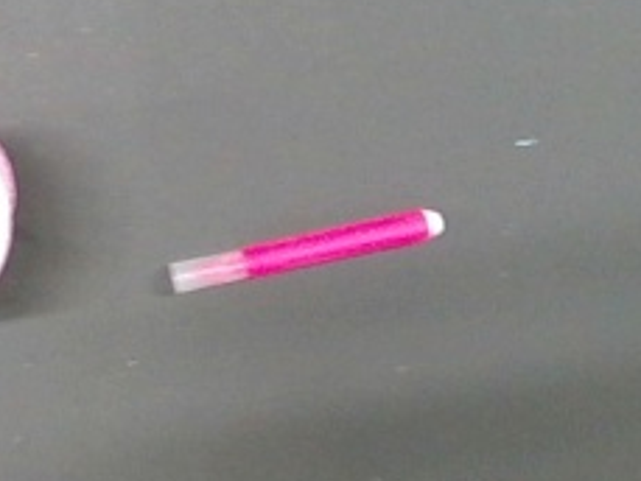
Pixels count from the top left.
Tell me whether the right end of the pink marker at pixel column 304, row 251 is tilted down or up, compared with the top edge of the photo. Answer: up
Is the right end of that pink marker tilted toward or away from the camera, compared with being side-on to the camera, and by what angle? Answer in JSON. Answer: {"direction": "away", "degrees": 10}
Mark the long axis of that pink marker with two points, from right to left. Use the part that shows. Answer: column 444, row 221 and column 170, row 280
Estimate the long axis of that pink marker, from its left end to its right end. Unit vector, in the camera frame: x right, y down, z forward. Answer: [0.96, -0.20, 0.18]
